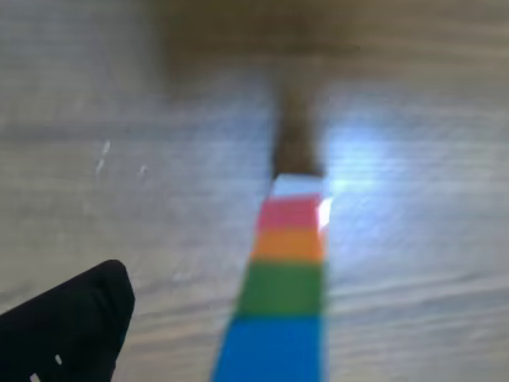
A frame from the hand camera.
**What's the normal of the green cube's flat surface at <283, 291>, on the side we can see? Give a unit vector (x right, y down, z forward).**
(-0.13, -0.89, -0.43)

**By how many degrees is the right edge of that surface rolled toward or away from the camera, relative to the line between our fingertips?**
Toward the camera by 4 deg.

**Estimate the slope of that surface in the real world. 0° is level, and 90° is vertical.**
87 deg.

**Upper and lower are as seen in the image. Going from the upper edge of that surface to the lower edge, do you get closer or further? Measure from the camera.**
Closer.

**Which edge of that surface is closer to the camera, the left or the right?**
The right edge.

